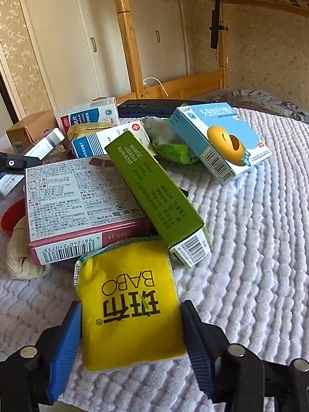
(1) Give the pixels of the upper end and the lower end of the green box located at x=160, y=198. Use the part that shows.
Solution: x=115, y=139 and x=201, y=259
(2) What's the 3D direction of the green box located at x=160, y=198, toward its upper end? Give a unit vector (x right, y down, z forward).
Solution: x=-0.48, y=-0.71, z=0.52
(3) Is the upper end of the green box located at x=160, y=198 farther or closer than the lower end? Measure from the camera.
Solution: Farther
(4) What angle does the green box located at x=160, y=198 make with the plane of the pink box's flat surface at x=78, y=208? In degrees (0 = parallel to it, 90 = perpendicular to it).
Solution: 7 deg
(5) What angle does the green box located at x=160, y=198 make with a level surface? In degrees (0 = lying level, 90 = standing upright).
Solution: 13 deg
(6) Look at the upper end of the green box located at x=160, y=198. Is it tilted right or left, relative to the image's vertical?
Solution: Left
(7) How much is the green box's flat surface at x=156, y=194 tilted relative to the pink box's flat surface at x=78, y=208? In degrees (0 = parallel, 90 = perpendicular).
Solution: 38 deg
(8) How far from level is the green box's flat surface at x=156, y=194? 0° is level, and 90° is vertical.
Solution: 25 deg
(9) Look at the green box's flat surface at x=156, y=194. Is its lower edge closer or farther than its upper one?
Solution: Closer
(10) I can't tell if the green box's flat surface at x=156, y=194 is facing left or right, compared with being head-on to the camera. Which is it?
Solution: Left
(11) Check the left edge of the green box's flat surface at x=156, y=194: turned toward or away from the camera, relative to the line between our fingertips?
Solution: Away
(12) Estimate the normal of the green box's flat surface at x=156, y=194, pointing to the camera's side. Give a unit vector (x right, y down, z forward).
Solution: x=-0.33, y=-0.43, z=-0.84
